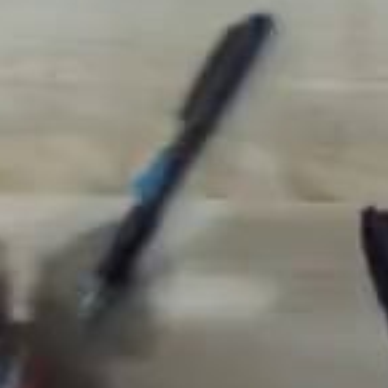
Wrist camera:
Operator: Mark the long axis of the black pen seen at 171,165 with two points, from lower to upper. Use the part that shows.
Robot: 84,321 and 258,10
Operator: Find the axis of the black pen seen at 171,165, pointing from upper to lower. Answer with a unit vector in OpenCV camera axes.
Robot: x=-0.48, y=0.87, z=-0.12
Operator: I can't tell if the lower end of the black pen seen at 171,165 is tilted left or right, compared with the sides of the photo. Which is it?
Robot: left
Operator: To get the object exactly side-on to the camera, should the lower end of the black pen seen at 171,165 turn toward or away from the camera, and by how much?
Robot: turn it 8° away from the camera
